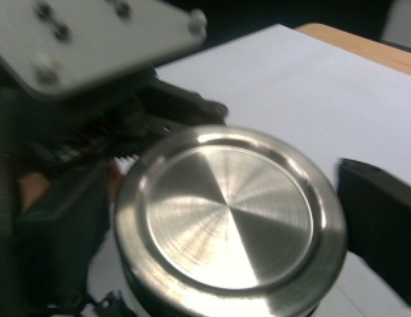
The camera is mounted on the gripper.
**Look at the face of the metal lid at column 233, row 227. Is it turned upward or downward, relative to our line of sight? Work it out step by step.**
Normal (right, down, forward): [0.07, -0.59, -0.80]
Result: Upward

